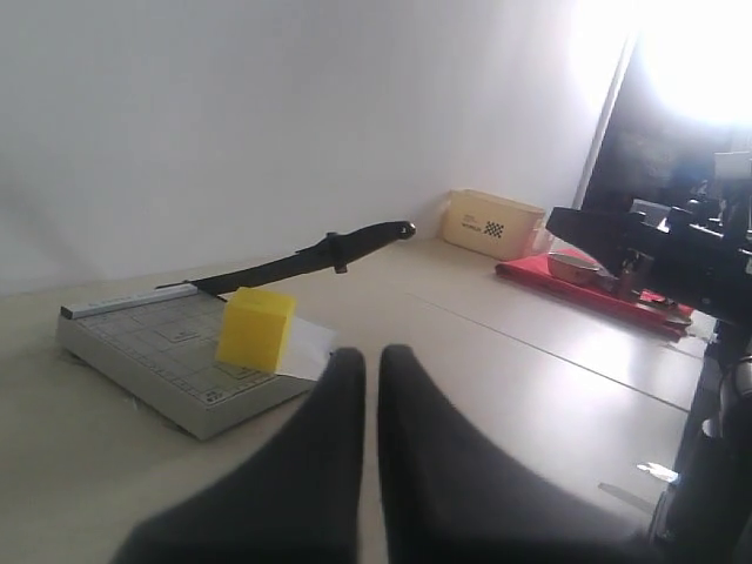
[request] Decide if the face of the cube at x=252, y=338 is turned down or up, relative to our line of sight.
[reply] Down.
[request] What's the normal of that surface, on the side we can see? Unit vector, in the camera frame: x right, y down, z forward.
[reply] (-0.02, 0.29, -0.96)
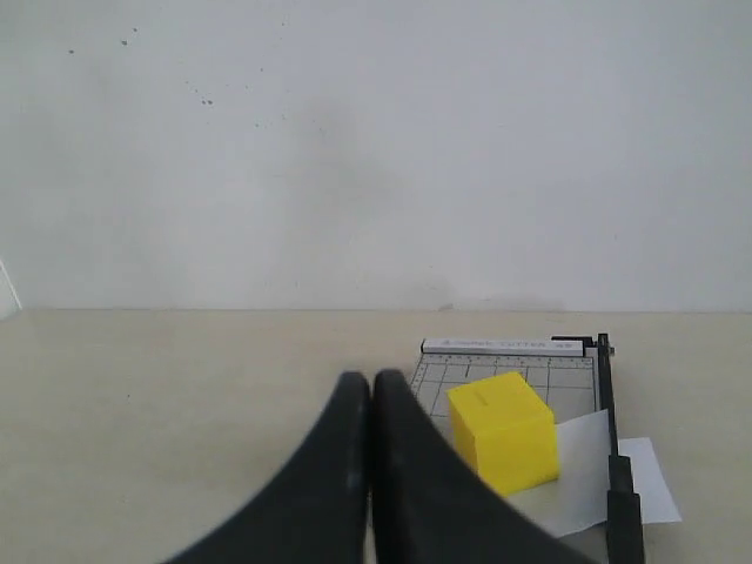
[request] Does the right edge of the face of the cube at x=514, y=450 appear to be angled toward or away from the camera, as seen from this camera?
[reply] Away.
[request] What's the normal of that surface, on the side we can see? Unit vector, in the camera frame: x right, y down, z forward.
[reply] (0.23, 0.36, -0.90)
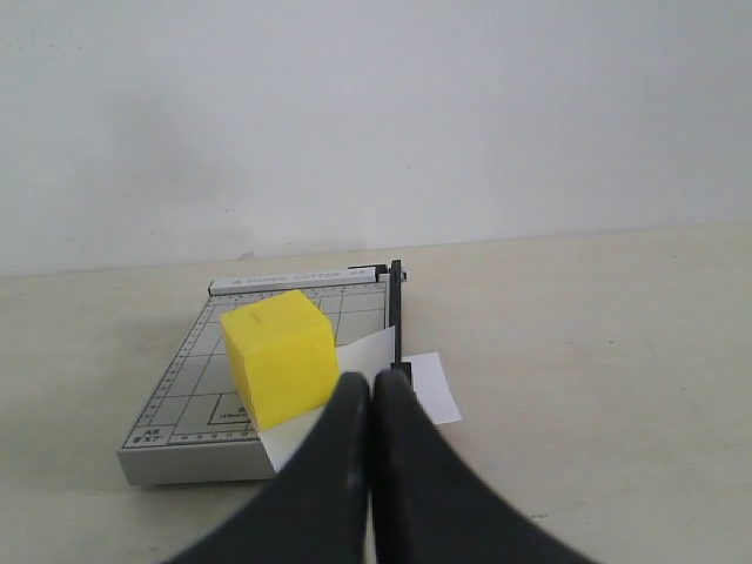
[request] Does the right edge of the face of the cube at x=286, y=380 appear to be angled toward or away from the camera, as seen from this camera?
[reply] Away.
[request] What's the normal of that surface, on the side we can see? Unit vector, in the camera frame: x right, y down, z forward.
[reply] (0.49, 0.35, -0.80)
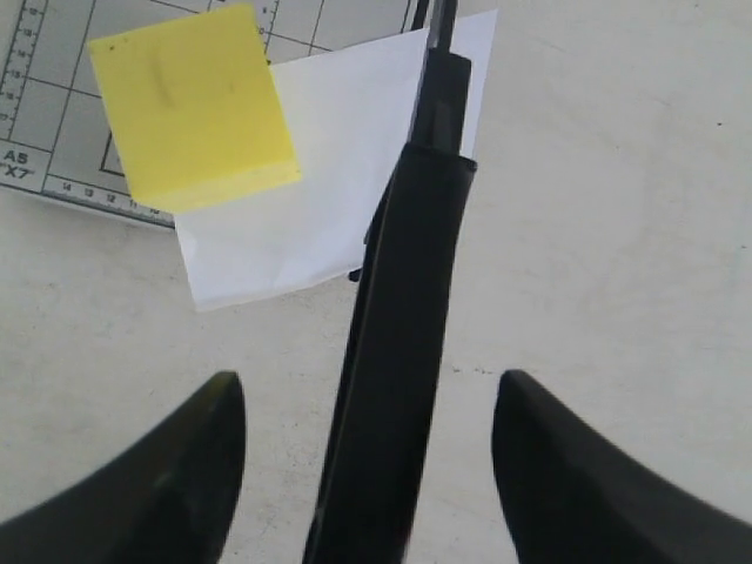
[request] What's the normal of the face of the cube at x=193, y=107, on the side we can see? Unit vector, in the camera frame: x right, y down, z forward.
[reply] (0.07, 0.02, -1.00)
